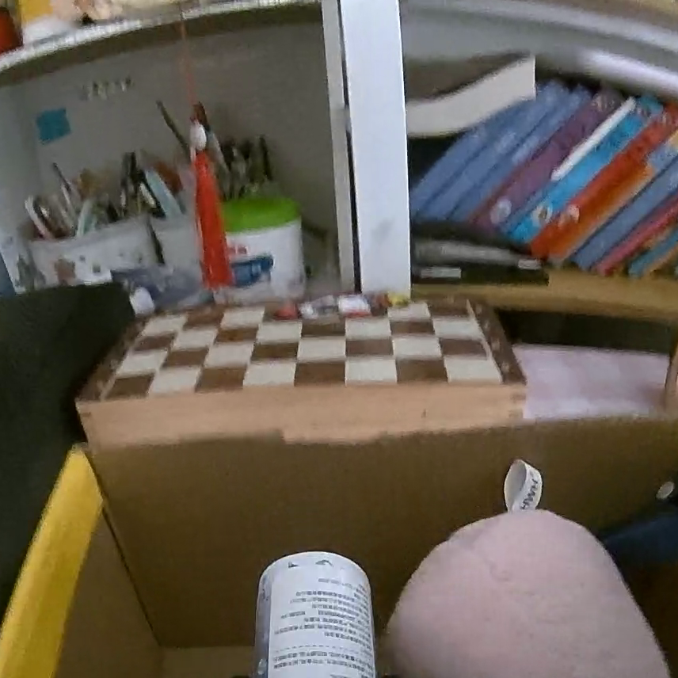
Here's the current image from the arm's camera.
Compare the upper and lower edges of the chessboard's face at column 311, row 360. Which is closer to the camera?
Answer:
The lower edge
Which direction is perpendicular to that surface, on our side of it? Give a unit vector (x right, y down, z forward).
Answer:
x=-0.05, y=-0.89, z=-0.45
